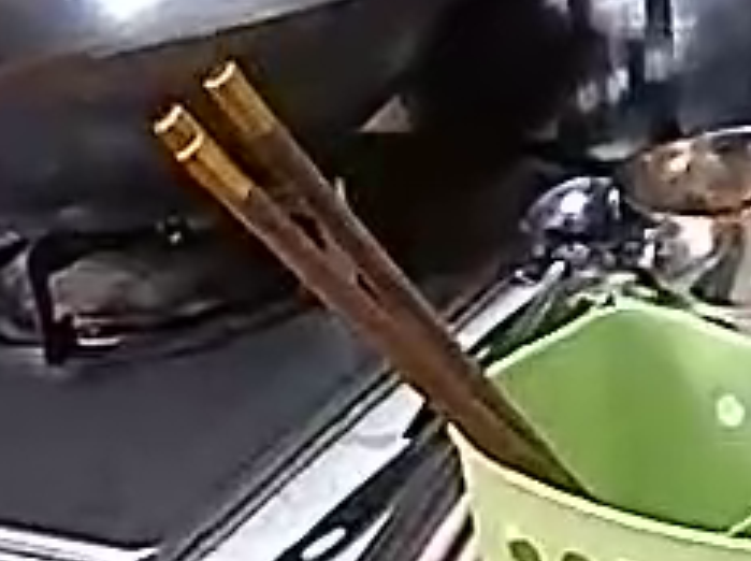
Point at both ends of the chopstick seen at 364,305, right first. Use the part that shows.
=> 573,491 and 161,114
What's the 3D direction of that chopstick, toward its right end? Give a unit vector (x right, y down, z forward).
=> (0.66, 0.60, 0.46)
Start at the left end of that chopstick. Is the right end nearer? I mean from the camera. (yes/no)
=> No.
